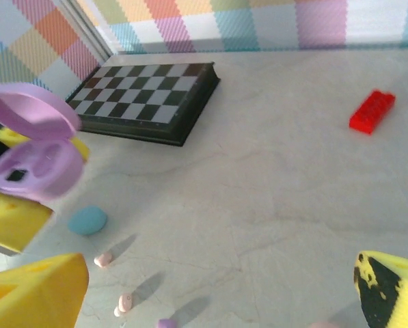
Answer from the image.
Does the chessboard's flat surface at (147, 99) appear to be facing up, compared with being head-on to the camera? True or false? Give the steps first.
Normal (right, down, forward): [-0.35, -0.57, -0.74]
Result: True.
